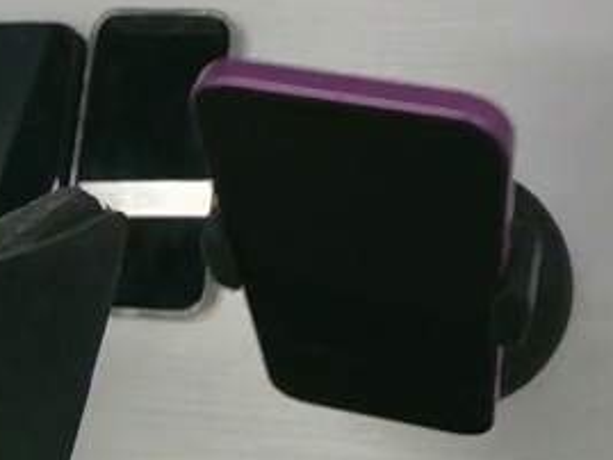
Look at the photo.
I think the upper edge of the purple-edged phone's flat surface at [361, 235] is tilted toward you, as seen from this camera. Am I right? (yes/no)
Yes
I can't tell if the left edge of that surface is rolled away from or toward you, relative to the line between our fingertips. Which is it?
Away from me
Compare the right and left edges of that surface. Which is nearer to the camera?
The right edge
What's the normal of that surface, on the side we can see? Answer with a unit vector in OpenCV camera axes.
[-0.28, 0.78, -0.56]
